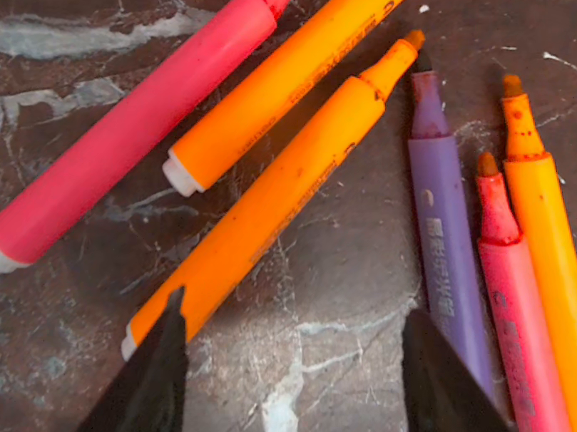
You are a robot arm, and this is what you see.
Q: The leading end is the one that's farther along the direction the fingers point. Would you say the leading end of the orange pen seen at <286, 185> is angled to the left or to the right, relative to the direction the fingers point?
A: To the right
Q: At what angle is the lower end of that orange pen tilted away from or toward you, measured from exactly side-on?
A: 4 degrees toward me
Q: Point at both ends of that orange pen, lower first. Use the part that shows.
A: <132, 366> and <419, 30>
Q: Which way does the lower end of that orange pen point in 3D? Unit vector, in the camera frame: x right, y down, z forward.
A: [-0.68, 0.73, -0.02]
